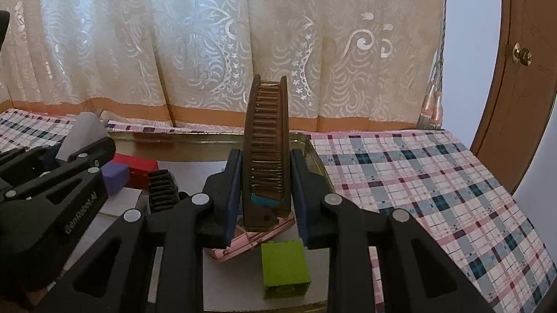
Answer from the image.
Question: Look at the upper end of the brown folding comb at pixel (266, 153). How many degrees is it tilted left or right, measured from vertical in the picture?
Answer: 0 degrees.

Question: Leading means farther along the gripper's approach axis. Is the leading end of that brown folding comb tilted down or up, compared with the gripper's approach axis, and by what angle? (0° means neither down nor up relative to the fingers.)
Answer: Up by 35 degrees.

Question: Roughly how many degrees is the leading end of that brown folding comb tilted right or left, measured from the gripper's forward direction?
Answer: Right by 1 degree.

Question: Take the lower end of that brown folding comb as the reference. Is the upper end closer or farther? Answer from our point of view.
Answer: Farther.

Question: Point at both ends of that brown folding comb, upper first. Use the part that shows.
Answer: (267, 75) and (266, 231)

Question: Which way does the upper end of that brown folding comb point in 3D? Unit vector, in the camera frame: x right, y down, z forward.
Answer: [-0.02, -0.90, 0.43]

